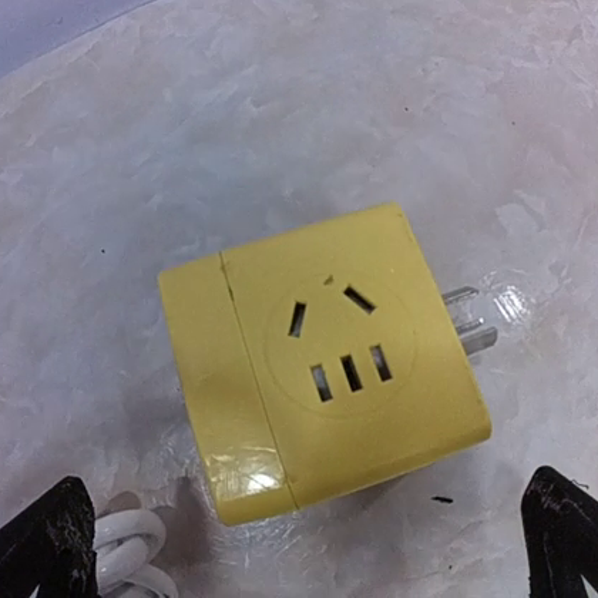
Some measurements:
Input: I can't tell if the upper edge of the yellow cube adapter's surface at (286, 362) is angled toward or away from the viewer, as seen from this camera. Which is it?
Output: away
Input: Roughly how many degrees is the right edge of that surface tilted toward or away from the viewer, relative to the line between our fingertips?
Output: toward by 2 degrees
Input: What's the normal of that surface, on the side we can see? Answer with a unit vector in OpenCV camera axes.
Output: (-0.05, -0.33, -0.94)
